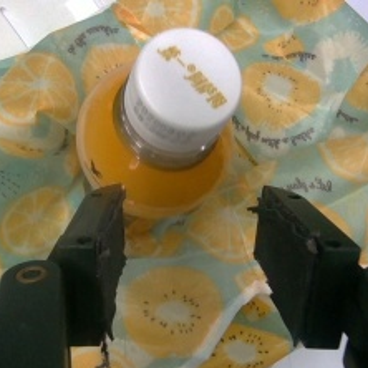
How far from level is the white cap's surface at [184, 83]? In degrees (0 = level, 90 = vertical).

2°

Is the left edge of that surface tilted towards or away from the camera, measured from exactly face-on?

Towards

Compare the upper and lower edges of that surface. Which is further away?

The upper edge

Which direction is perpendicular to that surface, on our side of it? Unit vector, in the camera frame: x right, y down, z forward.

(0.22, -0.18, -0.96)

